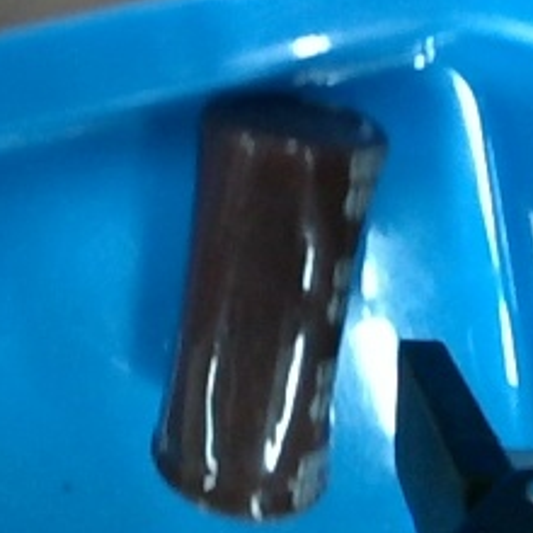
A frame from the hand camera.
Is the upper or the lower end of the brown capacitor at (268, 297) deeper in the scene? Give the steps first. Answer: Ends: upper (299, 94); lower (234, 520)
Axis, lower to upper (right, down, forward): (0.14, -0.89, -0.43)
Result: Lower.
